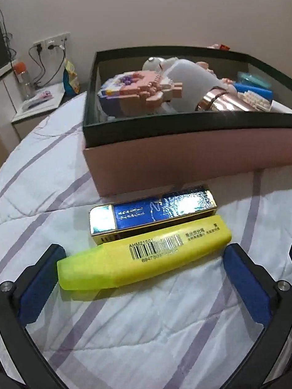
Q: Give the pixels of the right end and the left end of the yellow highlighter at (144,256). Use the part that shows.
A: (228,225) and (57,278)
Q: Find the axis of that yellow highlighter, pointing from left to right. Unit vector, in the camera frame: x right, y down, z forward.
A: x=0.94, y=-0.25, z=0.22
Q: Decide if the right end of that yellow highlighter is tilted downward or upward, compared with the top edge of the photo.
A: Up
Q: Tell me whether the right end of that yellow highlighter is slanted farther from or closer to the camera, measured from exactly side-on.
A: Farther
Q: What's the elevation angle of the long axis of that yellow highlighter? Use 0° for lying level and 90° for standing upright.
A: 3°
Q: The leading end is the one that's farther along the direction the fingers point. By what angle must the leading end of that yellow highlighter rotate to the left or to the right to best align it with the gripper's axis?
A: Turn it left by 75°
